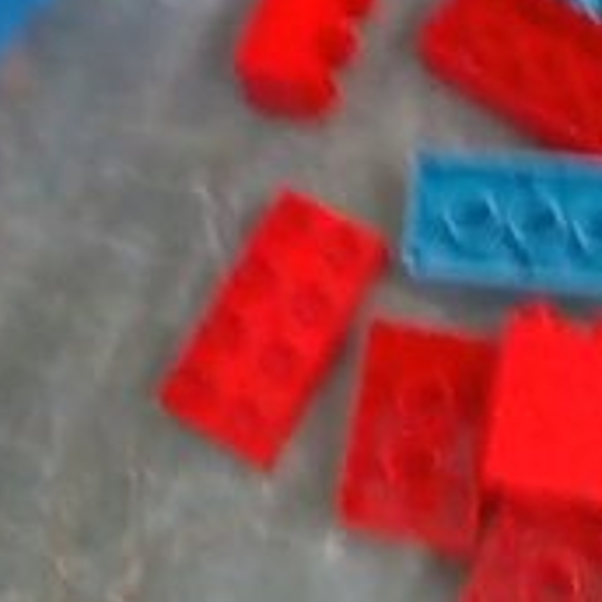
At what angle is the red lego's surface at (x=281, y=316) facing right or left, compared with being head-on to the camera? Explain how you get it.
Normal (right, down, forward): (-0.09, -0.25, -0.96)
Result: left by 6 degrees
